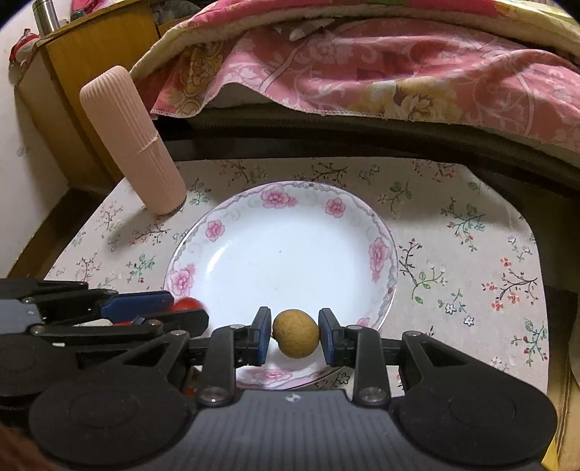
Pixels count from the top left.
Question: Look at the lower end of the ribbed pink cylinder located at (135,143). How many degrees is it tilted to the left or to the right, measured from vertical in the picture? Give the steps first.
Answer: Ends: lower (175,210); upper (99,75)
Result: right by 29°

